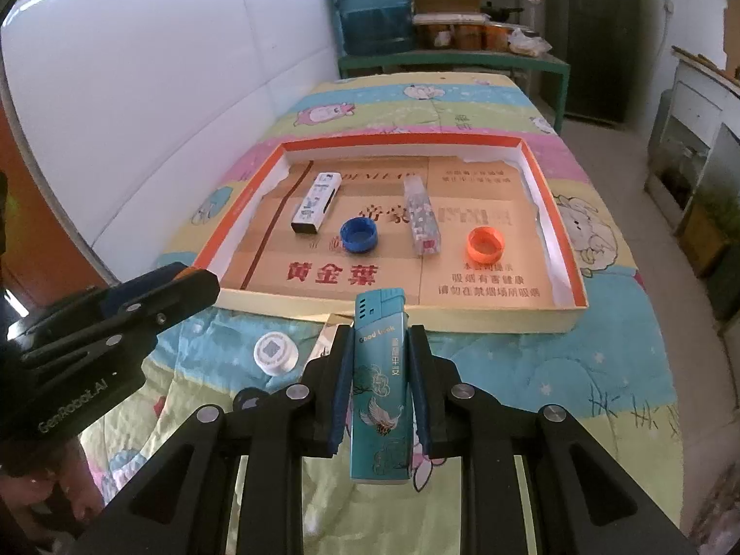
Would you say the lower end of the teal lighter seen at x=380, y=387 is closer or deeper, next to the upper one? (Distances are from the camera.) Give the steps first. Ends: lower x=379, y=483; upper x=381, y=288
Axis, upper to lower (right, down, forward): (-0.03, 0.87, -0.49)
Result: Closer
